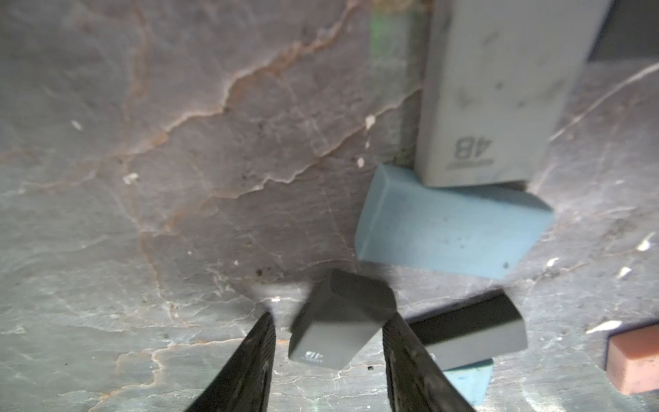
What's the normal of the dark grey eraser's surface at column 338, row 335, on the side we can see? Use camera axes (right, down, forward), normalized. [-0.03, 0.57, -0.82]
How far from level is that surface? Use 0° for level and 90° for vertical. 3°
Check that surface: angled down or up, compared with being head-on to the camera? Down
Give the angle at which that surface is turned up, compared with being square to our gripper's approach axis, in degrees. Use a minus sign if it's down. -6
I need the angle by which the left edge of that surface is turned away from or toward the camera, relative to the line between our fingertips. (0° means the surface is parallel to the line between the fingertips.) 2° away
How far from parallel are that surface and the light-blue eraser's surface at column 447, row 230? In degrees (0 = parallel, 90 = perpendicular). 2°
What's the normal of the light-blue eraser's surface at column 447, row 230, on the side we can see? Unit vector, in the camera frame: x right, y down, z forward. [0.01, 0.58, -0.81]
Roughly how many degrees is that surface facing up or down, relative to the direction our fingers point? 7° down
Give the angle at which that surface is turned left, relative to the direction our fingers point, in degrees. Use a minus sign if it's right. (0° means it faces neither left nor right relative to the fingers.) 0
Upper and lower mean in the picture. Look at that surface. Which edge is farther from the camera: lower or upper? Lower
